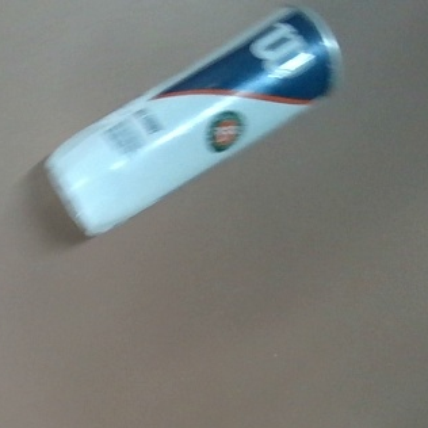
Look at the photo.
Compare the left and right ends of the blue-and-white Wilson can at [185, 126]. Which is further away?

Right.

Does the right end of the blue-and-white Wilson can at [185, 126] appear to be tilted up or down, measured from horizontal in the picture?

Up.

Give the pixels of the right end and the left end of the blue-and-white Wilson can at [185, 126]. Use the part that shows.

[333, 36] and [62, 202]

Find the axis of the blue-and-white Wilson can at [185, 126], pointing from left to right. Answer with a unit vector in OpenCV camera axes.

[0.81, -0.49, 0.31]

